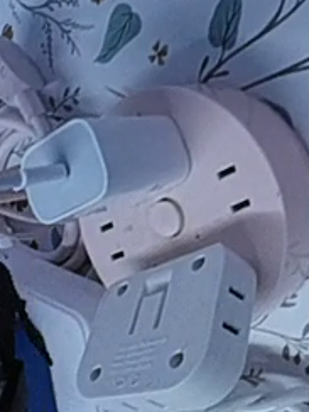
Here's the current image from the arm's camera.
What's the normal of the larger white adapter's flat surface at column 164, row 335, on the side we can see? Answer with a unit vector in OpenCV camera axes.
x=-0.69, y=-0.57, z=-0.44

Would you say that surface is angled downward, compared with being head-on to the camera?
no

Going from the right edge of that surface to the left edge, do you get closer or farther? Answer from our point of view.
farther

